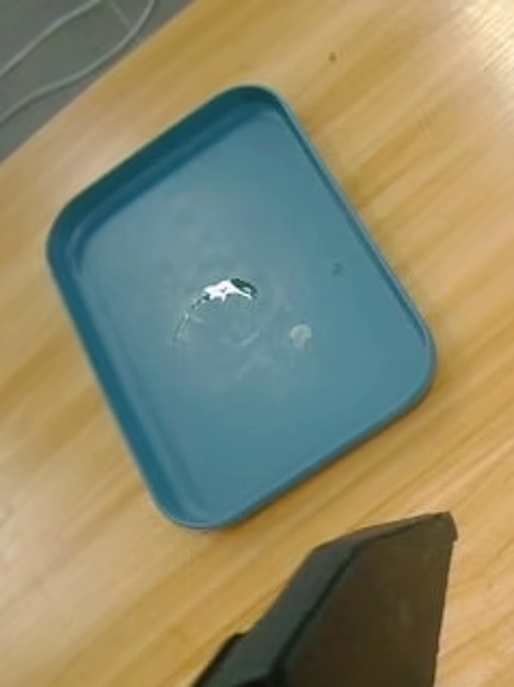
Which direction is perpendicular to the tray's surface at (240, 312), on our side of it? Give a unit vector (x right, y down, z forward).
[-0.60, -0.39, -0.70]
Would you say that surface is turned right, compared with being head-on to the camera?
no
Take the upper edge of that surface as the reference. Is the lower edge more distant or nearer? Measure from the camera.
nearer
